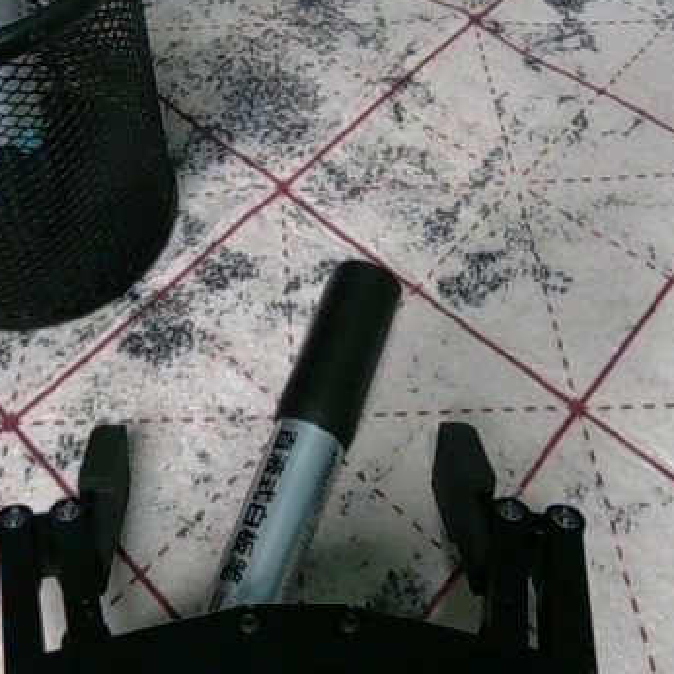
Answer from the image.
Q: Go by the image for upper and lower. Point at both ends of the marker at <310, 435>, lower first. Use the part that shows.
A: <240, 625> and <372, 265>
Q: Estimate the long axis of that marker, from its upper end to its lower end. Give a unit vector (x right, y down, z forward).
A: (-0.32, 0.84, -0.44)
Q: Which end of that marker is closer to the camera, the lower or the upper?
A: lower
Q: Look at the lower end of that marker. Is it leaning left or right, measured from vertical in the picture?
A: left
